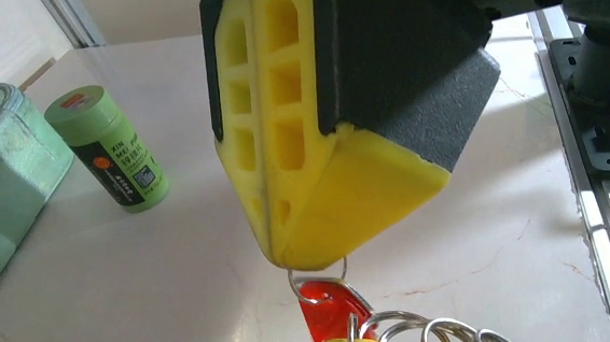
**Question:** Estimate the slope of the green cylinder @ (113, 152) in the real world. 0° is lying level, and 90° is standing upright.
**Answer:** 88 degrees.

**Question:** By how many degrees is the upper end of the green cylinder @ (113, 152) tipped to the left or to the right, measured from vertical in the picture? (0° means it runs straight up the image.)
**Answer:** 37 degrees left.

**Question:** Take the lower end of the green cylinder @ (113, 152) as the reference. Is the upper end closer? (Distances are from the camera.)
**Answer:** Yes.

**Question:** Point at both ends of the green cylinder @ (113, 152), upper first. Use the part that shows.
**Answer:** (69, 92) and (153, 205)

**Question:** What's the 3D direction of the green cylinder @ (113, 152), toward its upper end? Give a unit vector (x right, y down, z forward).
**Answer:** [-0.26, -0.74, -0.62]

